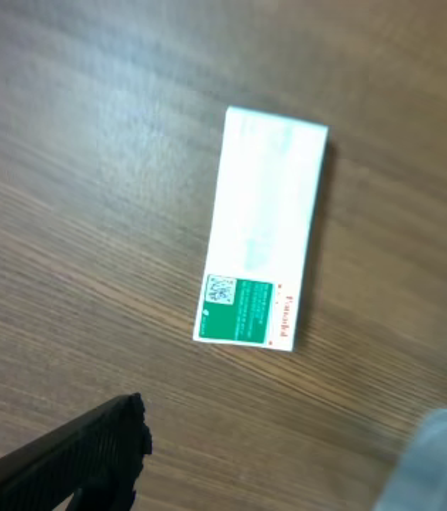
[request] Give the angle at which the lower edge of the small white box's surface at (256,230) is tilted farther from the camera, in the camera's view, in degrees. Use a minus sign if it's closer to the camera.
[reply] 0
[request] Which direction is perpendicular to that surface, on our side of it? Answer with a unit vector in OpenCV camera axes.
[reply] x=-0.15, y=0.06, z=-0.99
